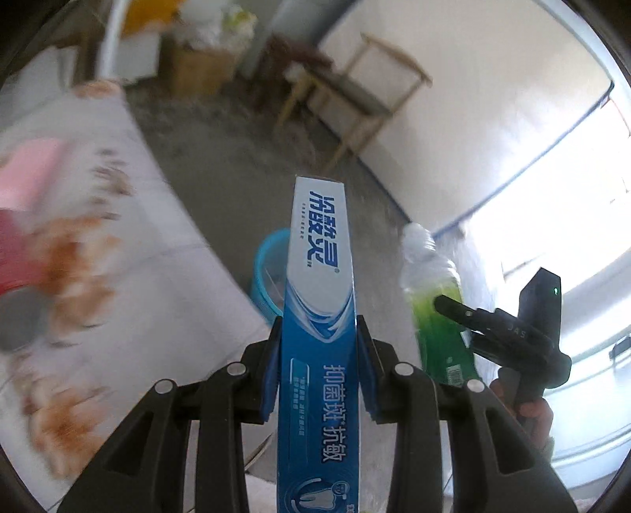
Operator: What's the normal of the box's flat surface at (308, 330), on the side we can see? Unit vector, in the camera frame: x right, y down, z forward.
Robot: [0.11, -0.57, -0.81]
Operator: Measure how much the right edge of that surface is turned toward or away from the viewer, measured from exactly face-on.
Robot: 5 deg away from the viewer
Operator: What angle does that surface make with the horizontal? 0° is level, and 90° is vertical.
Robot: 22 deg
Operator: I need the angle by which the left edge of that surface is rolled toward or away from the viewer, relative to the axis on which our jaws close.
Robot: 6 deg toward the viewer
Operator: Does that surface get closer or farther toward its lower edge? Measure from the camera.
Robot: closer
